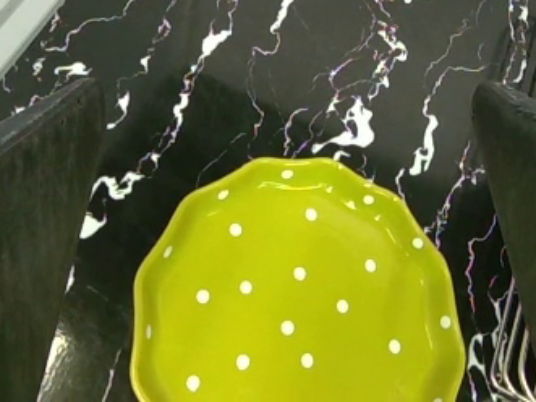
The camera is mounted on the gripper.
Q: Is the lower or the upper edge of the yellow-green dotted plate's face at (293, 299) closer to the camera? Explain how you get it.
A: Normal (right, down, forward): (0.25, -0.28, -0.93)
Result: the lower edge
